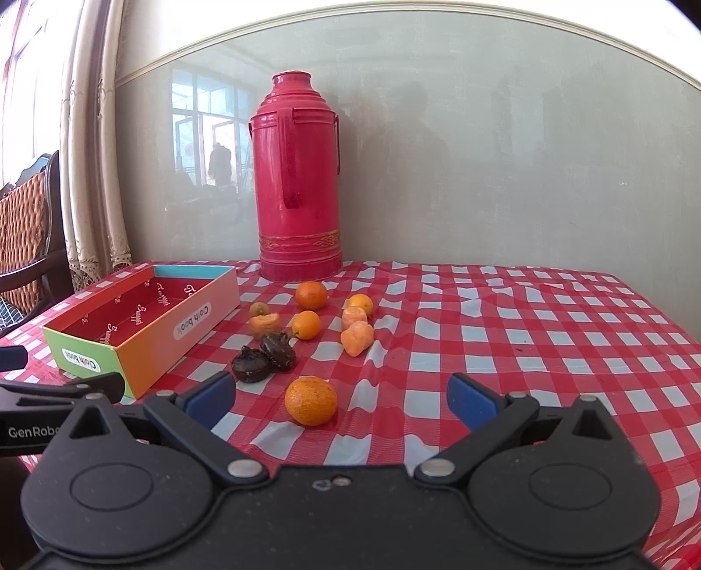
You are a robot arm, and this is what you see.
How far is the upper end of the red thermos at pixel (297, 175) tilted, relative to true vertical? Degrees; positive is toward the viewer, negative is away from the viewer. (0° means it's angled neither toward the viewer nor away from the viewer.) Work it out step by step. Ends: upper (292, 70); lower (305, 281)
Axis, lower to upper (right, down, forward): x=-0.03, y=-0.93, z=-0.36
Up: x=-0.03, y=-0.94, z=-0.35
Result: 0
